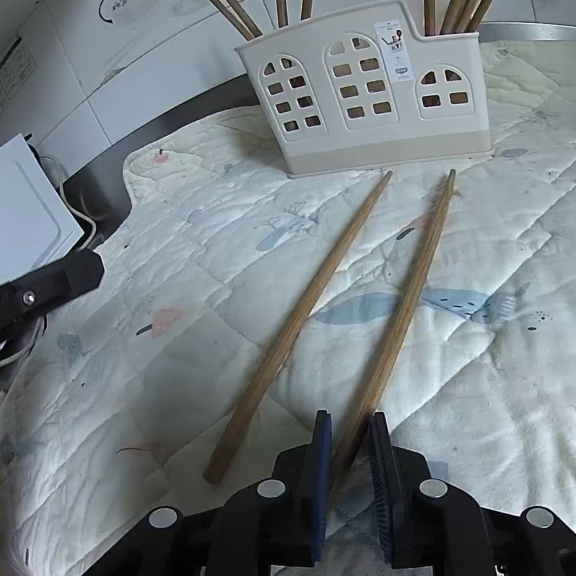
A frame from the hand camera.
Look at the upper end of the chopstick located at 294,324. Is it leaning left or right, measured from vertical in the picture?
Right
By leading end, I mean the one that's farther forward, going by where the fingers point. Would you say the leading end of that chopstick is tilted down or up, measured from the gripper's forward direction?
Up
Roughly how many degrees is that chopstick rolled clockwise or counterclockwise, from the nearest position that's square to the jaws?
31 deg clockwise
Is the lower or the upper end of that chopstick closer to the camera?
Lower
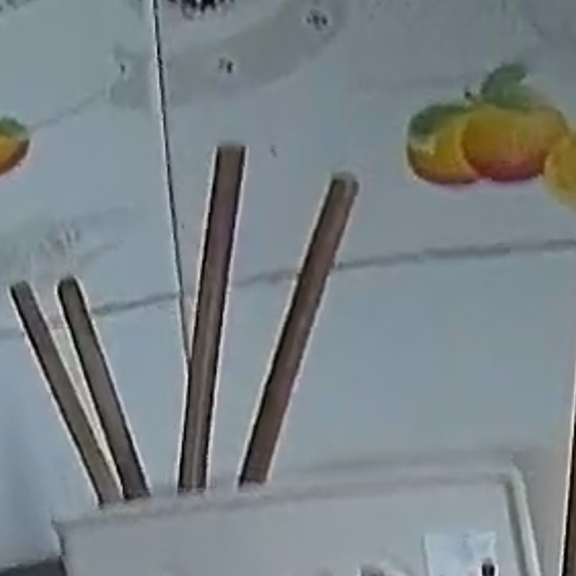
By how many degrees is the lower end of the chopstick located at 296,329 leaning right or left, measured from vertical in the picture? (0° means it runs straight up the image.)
17 deg left
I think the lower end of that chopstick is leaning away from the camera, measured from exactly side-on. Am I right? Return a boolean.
True
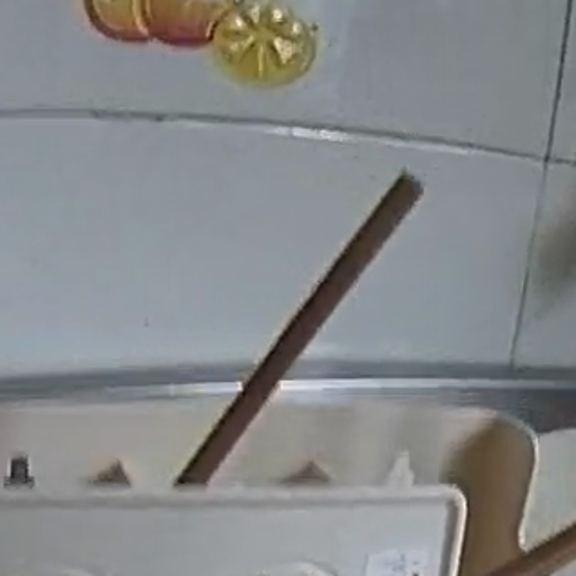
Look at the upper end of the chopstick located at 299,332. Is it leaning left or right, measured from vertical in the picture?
Right
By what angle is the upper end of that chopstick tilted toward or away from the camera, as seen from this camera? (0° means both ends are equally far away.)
8 deg toward
